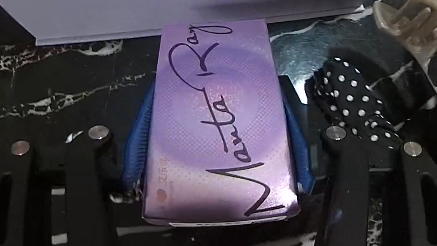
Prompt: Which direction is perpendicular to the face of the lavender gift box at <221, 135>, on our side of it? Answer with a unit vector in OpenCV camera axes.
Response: x=0.00, y=-0.40, z=-0.92

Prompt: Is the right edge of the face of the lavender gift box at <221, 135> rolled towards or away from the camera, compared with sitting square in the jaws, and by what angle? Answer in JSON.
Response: {"direction": "towards", "degrees": 2}

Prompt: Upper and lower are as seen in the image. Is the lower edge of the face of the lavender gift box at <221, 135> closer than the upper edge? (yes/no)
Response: yes

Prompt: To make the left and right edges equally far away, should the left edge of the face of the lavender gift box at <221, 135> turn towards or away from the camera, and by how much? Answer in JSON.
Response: {"turn": "none", "degrees": 0}

